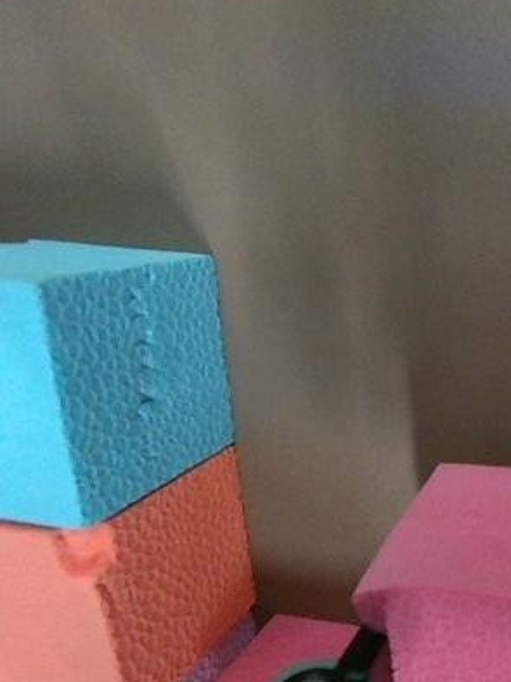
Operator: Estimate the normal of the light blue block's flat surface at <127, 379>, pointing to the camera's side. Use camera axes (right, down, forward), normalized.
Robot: x=0.83, y=0.05, z=-0.55
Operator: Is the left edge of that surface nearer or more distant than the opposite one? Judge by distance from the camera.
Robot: Nearer.
